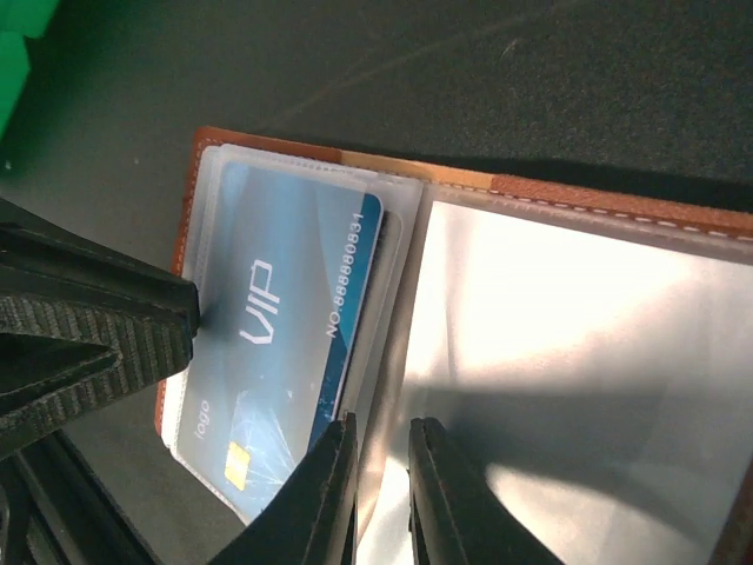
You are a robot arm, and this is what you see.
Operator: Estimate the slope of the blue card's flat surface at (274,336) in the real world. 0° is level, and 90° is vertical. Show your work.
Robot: Normal (right, down, forward): (-0.59, -0.01, -0.81)
Up: (-0.59, 0.00, -0.81)
Result: 1°
